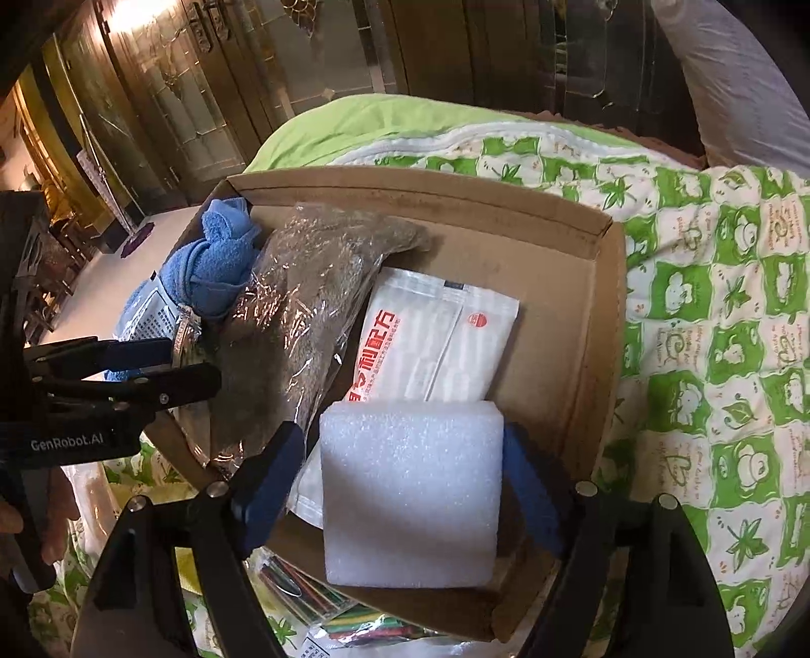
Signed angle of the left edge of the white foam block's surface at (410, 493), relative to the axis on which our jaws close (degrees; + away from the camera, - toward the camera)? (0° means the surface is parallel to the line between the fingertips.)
4
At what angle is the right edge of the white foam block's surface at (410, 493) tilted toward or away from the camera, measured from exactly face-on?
2 degrees toward
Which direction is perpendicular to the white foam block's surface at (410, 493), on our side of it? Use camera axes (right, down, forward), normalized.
x=-0.05, y=-0.22, z=-0.97
